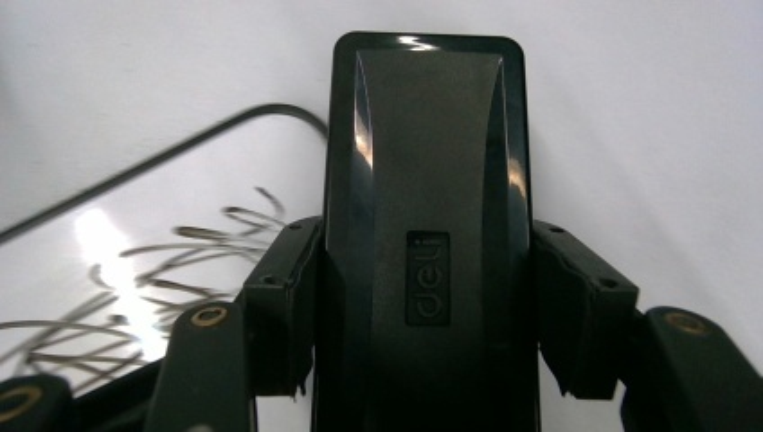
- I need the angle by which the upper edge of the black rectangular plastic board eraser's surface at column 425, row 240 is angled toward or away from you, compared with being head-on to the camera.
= away by 5 degrees
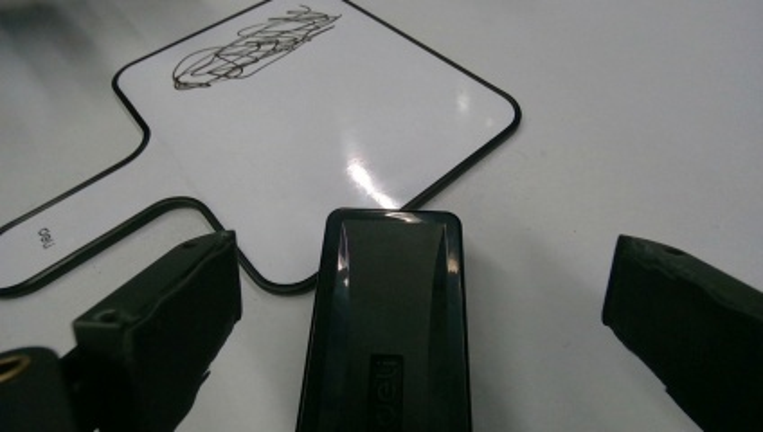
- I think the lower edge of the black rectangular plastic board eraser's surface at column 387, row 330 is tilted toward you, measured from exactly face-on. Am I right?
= yes
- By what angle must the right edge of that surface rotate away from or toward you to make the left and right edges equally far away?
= turn it away from me by 3 degrees
